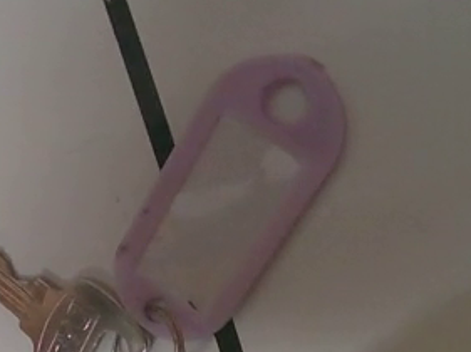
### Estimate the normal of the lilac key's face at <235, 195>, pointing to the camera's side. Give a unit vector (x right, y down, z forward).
x=-0.30, y=0.03, z=-0.95

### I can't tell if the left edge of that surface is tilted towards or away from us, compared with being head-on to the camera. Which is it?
away

